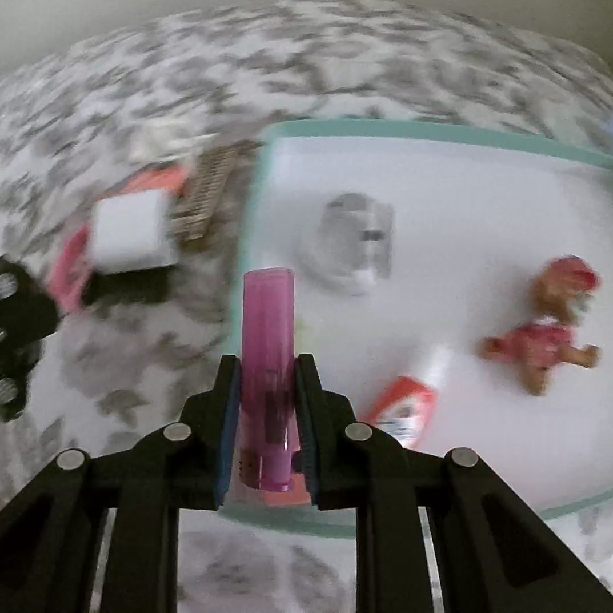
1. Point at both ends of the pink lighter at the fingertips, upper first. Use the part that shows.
(267, 268) and (266, 491)
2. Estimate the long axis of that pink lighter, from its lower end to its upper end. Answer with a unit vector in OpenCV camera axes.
(-0.02, -0.99, 0.16)
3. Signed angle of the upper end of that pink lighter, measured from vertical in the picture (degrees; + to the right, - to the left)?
0
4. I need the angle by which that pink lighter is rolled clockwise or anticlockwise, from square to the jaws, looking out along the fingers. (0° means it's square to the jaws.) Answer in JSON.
{"direction": "none", "degrees": 0}
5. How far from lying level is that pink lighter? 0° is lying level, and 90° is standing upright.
10°
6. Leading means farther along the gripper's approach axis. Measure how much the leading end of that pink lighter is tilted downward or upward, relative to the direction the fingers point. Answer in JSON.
{"direction": "up", "degrees": 60}
